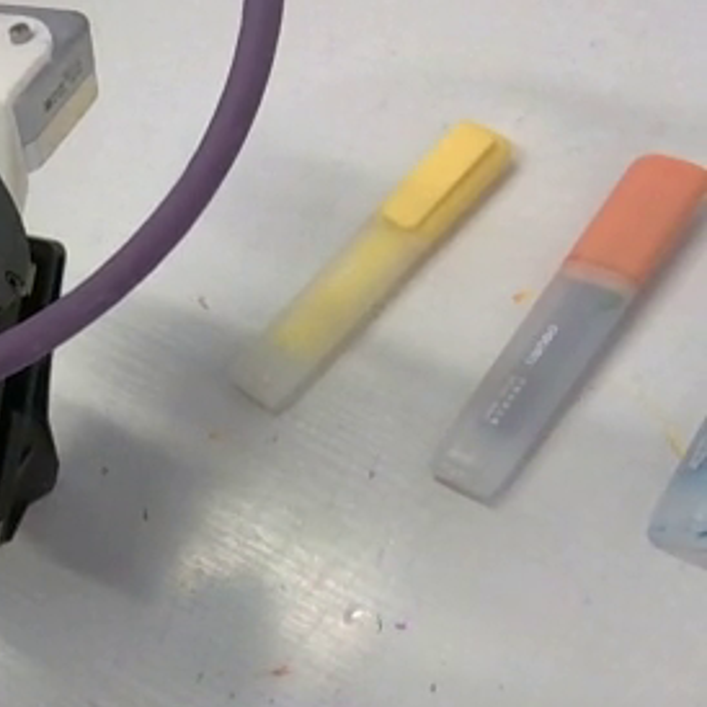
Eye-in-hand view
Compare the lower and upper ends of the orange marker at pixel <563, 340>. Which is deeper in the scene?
upper
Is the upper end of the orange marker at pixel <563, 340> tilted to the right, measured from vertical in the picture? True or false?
true
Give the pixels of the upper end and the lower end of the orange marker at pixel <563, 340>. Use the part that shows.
<692, 162> and <455, 490>
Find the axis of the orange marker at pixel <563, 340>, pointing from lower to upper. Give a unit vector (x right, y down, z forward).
[0.51, -0.82, 0.24]
